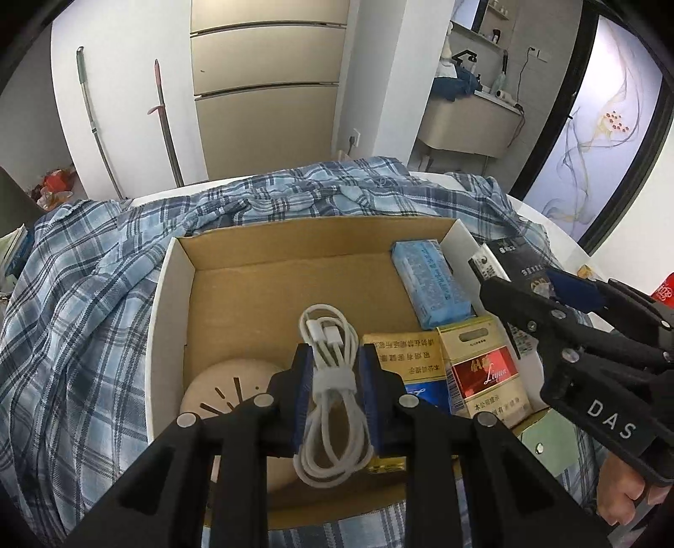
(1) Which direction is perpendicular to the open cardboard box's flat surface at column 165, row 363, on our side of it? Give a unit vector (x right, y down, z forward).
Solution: (0.97, -0.18, 0.14)
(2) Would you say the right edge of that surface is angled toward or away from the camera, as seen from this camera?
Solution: Away.
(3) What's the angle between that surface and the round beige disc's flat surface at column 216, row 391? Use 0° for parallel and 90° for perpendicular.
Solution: 75°.
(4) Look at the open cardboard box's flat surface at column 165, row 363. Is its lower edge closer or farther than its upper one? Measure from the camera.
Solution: Closer.
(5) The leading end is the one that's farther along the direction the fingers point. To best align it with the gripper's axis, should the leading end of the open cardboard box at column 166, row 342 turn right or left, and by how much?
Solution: Turn it right by 15°.
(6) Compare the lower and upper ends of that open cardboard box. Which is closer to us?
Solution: Lower.
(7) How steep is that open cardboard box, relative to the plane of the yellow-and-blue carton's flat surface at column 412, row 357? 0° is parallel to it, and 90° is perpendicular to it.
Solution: 5°.
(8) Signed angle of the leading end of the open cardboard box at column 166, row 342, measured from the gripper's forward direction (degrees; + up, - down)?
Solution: 36
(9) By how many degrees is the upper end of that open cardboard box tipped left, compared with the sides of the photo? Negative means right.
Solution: -7
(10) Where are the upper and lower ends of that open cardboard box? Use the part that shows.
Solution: column 186, row 242 and column 162, row 443
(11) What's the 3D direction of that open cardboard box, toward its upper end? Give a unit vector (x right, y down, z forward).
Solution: (-0.21, -0.74, 0.64)
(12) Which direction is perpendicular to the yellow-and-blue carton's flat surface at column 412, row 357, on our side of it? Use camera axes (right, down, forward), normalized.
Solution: (0.07, -0.60, -0.80)
